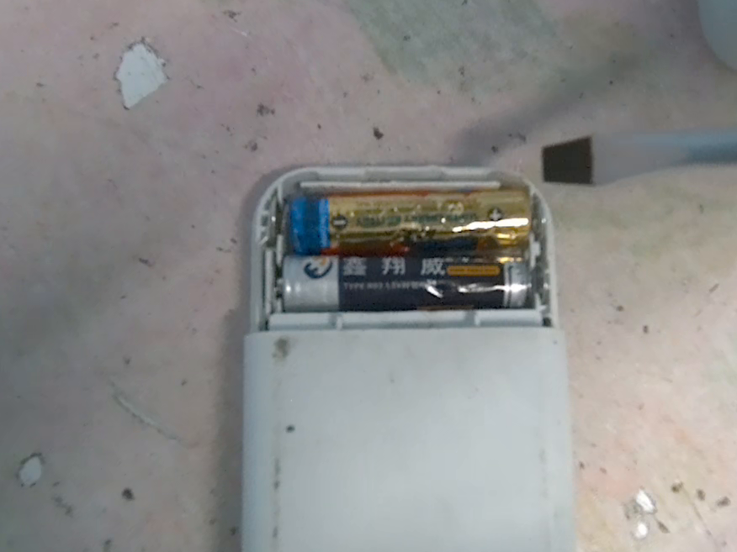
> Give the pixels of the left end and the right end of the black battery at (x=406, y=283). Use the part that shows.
(x=281, y=282) and (x=530, y=283)
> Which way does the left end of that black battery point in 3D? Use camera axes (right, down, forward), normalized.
(-1.00, 0.00, 0.02)
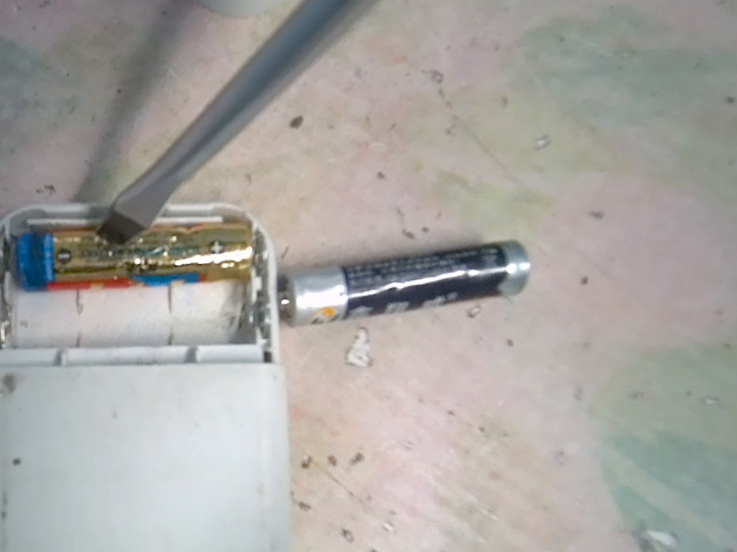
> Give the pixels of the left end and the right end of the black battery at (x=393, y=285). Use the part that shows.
(x=281, y=303) and (x=530, y=264)
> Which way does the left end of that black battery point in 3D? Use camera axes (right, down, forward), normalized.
(-0.91, 0.12, -0.39)
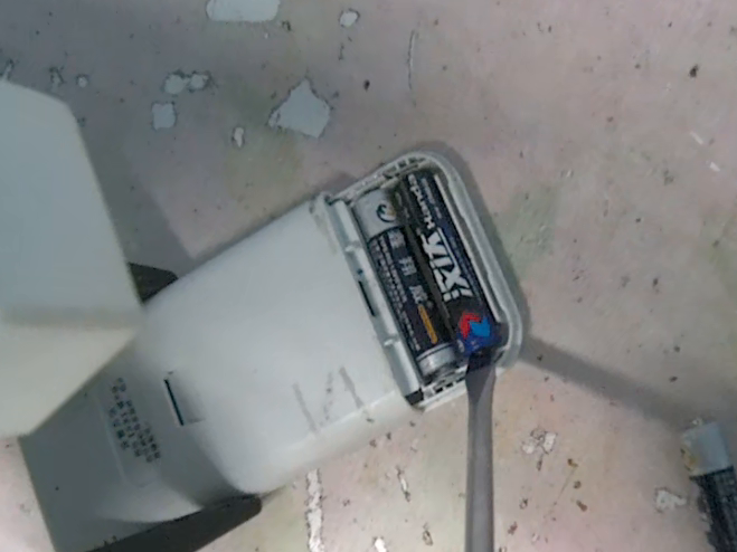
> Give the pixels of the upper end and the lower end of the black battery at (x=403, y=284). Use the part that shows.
(x=366, y=194) and (x=440, y=371)
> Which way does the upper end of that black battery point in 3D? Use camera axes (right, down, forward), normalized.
(-0.37, -0.86, 0.35)
